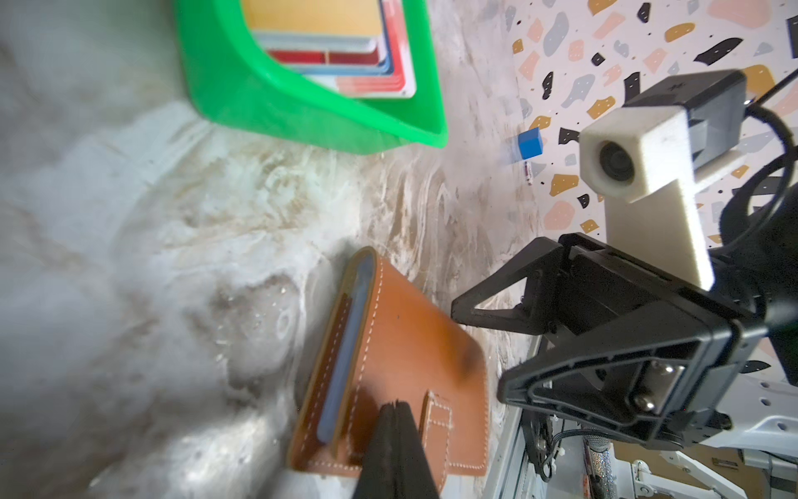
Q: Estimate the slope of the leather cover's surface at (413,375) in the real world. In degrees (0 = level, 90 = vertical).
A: 4°.
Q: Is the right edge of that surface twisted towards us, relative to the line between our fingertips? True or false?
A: False.
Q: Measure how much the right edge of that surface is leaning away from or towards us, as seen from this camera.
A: Away from us by 55°.
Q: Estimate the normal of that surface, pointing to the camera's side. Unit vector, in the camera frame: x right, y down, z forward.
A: x=0.79, y=-0.21, z=-0.57
